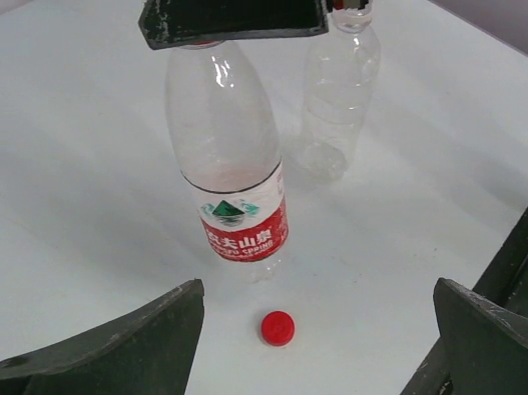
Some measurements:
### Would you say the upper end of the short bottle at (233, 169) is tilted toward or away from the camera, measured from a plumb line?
Away from the camera.

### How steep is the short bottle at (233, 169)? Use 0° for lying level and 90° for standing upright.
72 deg.

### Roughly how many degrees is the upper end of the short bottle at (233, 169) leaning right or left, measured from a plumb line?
2 deg left.

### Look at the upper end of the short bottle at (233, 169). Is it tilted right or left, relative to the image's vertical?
Left.

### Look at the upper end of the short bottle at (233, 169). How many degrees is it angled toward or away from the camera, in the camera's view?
39 deg toward the camera.

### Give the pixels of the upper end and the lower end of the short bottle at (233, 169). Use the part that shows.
(206, 43) and (257, 280)

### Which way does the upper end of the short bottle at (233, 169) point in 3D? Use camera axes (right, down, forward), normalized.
[-0.12, -0.76, -0.64]

